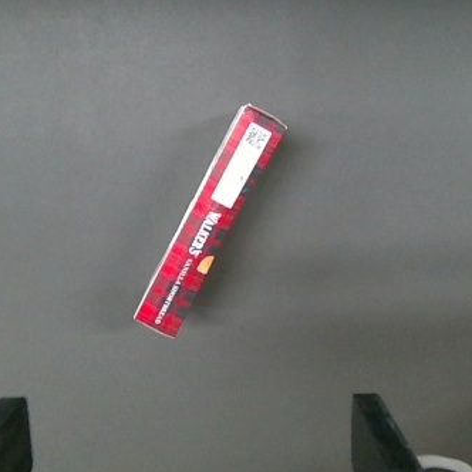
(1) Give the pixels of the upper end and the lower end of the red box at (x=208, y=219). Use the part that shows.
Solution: (x=265, y=112) and (x=151, y=328)
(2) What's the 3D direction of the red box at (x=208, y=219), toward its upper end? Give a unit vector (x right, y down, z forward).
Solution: (0.47, -0.87, -0.18)
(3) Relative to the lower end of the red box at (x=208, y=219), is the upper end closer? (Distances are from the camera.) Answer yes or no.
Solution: yes
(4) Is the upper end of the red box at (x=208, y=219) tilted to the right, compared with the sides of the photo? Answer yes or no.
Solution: yes
